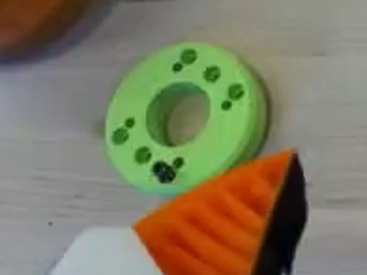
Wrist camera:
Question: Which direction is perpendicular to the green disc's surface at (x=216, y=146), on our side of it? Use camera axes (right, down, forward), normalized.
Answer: [-0.46, -0.26, -0.85]

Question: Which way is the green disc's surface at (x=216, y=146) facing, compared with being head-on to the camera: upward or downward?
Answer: Upward.

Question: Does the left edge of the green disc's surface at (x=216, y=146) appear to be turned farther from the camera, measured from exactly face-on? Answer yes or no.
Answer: Yes.

